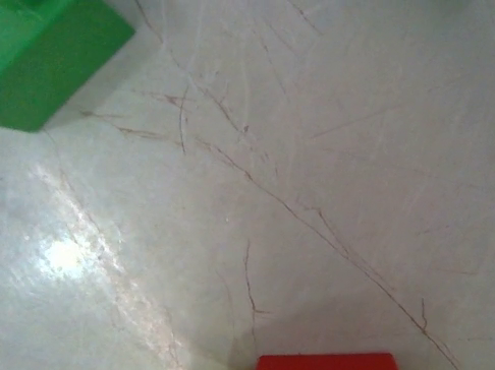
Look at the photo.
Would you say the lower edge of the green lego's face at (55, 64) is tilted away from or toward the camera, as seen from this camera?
Away from the camera
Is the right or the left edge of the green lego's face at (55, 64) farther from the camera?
The right edge
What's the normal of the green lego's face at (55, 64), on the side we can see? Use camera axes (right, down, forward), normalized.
(0.56, 0.70, -0.44)
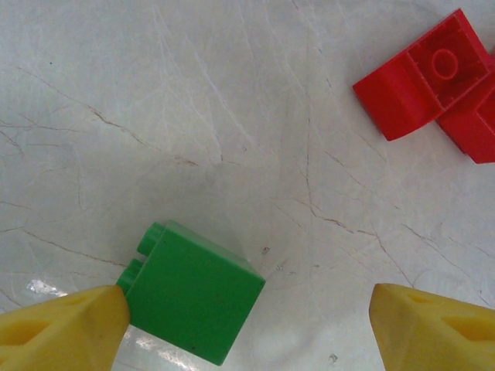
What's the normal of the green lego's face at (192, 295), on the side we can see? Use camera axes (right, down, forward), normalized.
(0.14, -0.02, -0.99)
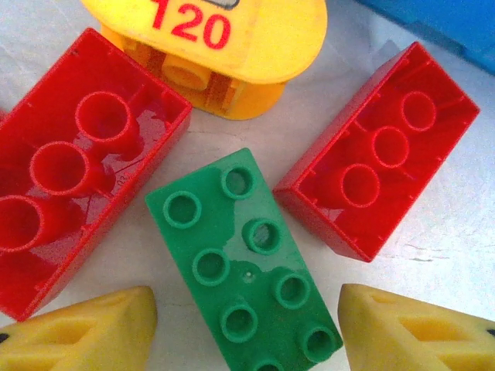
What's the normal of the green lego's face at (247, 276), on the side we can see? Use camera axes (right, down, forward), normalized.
(0.22, -0.10, -0.97)
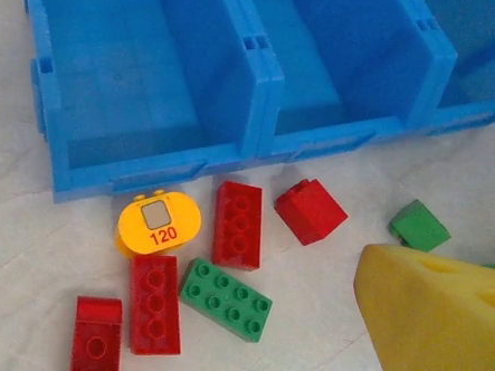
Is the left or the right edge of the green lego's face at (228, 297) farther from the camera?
The right edge
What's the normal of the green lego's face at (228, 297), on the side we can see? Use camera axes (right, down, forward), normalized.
(0.37, -0.26, -0.89)
